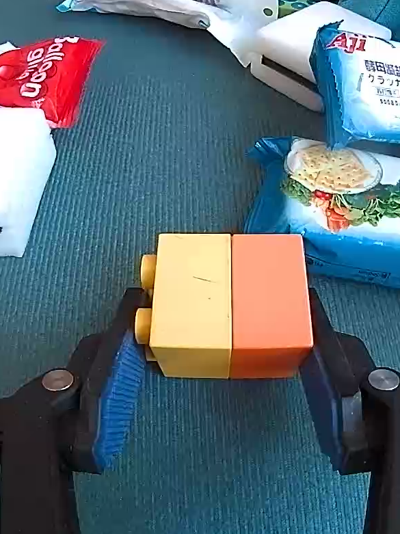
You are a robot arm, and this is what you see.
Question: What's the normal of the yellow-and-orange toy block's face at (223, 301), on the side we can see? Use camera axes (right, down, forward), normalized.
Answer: (-0.05, -0.46, -0.89)

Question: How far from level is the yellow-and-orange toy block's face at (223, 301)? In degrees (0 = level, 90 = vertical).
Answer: 1°

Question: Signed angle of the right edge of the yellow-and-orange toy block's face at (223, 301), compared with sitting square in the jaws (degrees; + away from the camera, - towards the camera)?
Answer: -1

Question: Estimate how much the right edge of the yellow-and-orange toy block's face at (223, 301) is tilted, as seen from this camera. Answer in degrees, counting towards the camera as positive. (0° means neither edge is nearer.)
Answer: 0

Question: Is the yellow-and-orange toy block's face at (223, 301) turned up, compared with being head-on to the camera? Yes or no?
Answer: yes

